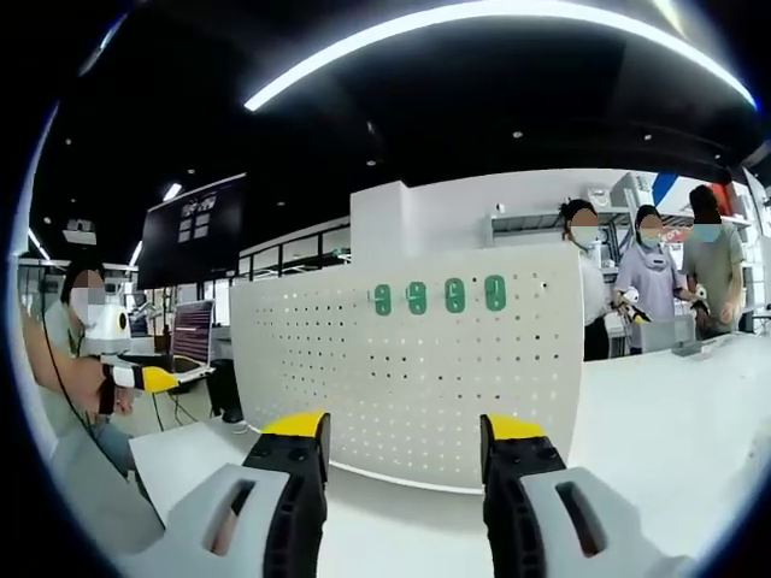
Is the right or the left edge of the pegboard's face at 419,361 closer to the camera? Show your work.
Normal (right, down, forward): x=-0.44, y=-0.03, z=-0.90
Result: The right edge
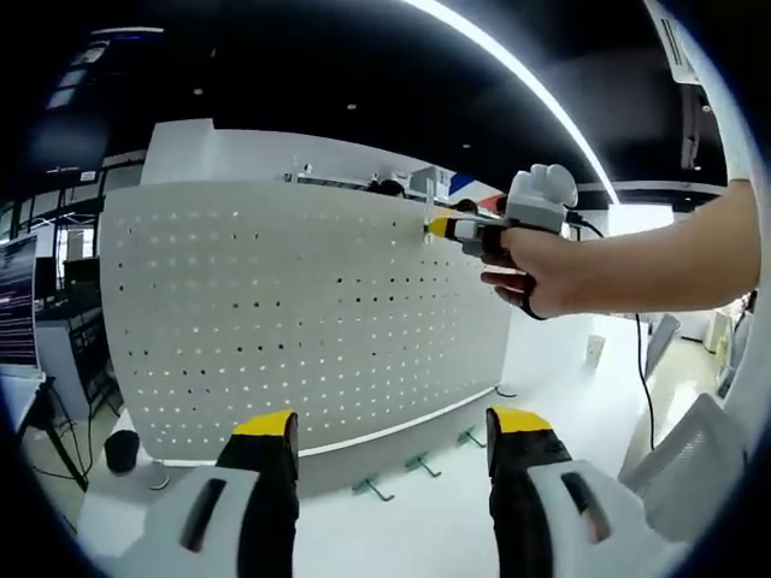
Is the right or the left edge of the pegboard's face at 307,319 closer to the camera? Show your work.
Normal (right, down, forward): x=0.50, y=0.11, z=-0.86
Result: The left edge
